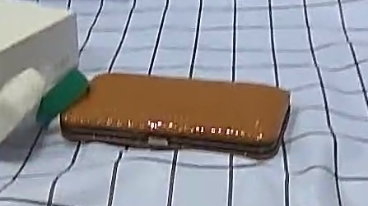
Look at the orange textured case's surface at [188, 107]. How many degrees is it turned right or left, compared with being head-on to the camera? 4° left.
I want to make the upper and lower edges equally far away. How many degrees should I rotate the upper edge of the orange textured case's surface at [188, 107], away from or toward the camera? Turn it 59° toward the camera.
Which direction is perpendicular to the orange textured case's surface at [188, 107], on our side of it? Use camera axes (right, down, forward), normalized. [-0.04, -0.86, -0.51]
